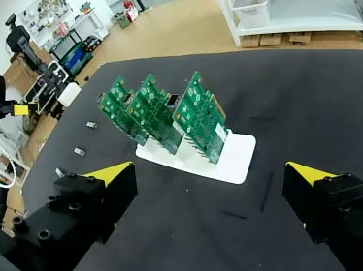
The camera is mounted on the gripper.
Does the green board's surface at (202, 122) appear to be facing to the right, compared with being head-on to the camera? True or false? True.
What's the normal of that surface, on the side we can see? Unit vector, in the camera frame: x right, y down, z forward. (0.77, 0.16, -0.61)
